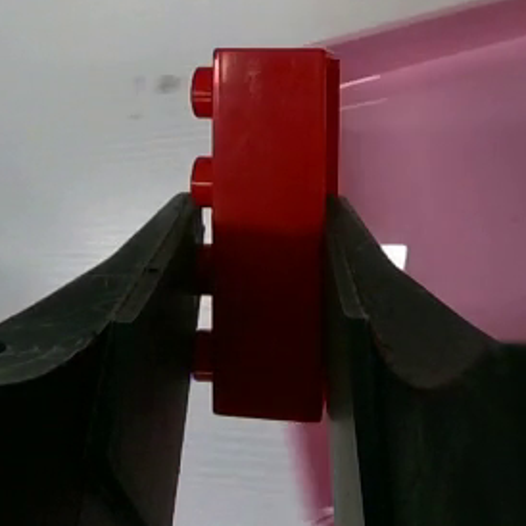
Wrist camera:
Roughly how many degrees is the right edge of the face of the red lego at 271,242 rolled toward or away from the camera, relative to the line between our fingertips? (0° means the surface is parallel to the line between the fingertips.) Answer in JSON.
{"direction": "toward", "degrees": 9}

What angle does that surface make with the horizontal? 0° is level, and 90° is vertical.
8 degrees

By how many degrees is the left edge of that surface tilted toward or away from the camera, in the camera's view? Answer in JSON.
{"direction": "away", "degrees": 11}

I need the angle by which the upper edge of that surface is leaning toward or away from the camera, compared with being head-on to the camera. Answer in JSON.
{"direction": "toward", "degrees": 10}

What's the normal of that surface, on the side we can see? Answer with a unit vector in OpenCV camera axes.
(-0.20, 0.19, -0.96)

